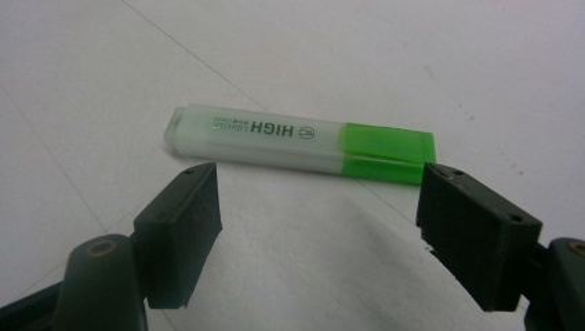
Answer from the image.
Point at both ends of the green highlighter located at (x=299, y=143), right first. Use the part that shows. (x=435, y=161) and (x=165, y=126)
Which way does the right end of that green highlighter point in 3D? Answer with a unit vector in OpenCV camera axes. (0.99, 0.14, -0.05)
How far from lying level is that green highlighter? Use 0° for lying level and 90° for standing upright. 1°.
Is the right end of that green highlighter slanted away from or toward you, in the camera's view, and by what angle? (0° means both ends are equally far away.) 2° toward me.
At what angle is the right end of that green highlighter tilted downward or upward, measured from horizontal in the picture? 8° downward.
